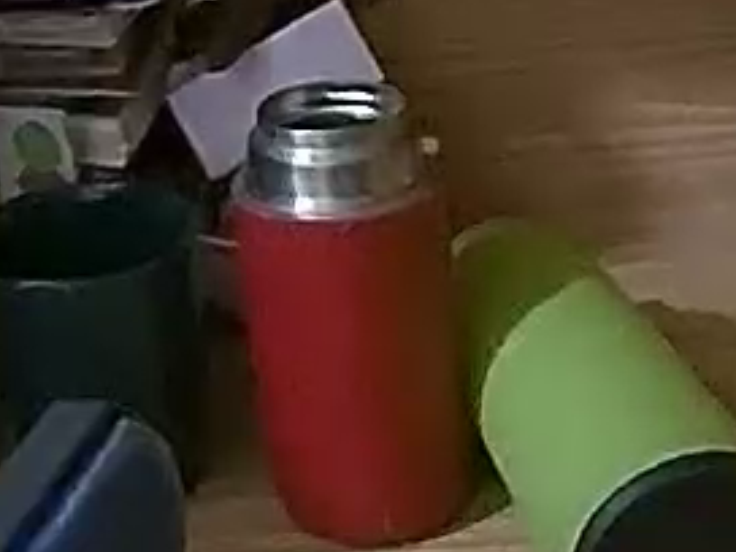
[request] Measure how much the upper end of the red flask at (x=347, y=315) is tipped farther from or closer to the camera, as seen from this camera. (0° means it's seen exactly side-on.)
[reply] closer to the camera by 24 deg
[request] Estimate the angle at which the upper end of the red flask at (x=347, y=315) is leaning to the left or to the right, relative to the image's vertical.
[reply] to the left by 6 deg
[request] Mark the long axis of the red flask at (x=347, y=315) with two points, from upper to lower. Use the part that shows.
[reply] (x=325, y=84) and (x=376, y=545)
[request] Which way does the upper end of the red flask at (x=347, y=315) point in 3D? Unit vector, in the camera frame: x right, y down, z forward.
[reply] [-0.08, -0.92, -0.38]
